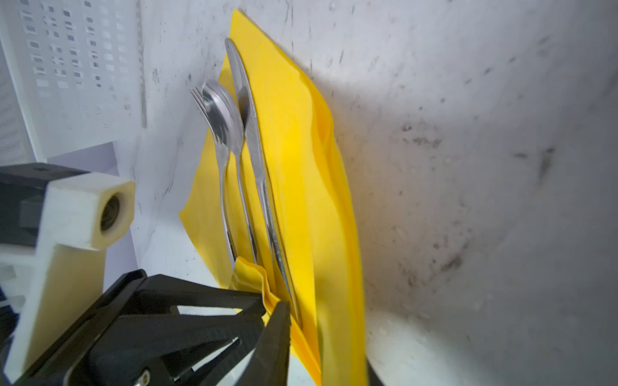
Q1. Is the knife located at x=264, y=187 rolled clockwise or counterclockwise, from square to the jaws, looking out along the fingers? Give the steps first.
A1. Ends: upper x=230, y=37; lower x=296, y=329
Axis, lower to upper (right, down, forward): [-0.24, -0.97, -0.03]
Fingers: [-0.03, -0.47, 0.88]
Result: counterclockwise

